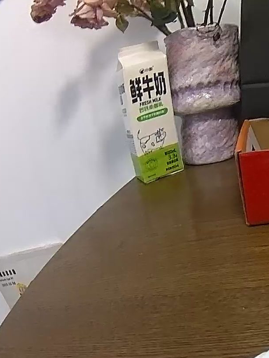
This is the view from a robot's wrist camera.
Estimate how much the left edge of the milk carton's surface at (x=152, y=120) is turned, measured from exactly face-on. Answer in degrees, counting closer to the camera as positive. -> 14
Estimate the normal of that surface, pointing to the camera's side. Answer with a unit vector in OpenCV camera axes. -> [0.20, 0.15, -0.97]
